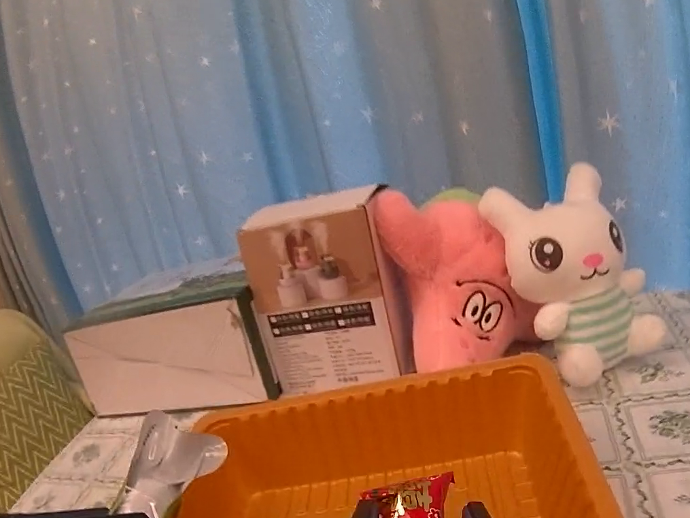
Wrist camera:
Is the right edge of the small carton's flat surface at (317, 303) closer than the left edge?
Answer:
yep
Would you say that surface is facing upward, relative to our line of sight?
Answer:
nope
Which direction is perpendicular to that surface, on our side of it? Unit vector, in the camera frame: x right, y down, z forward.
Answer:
(-0.25, 0.27, -0.93)
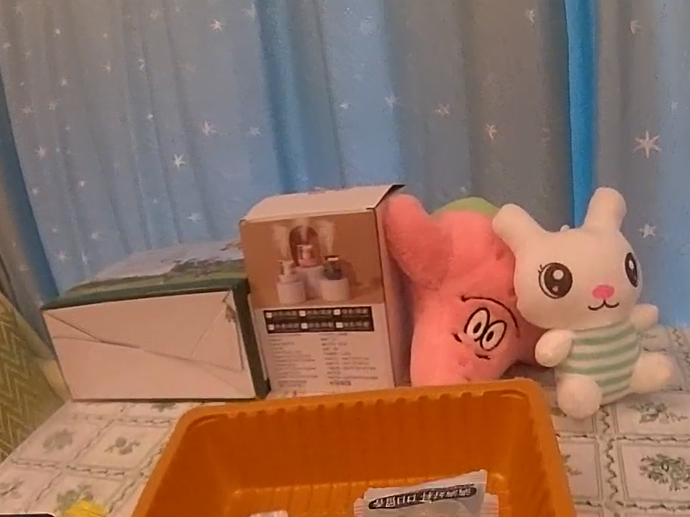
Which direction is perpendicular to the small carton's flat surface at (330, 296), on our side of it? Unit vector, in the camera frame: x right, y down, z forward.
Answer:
(-0.29, 0.28, -0.92)
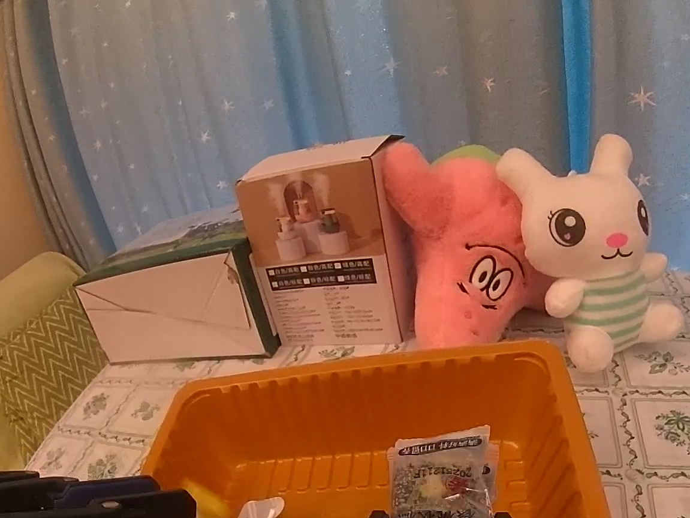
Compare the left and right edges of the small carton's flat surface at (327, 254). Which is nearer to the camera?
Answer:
right
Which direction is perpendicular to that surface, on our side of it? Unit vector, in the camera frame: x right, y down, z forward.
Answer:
(-0.32, 0.39, -0.87)
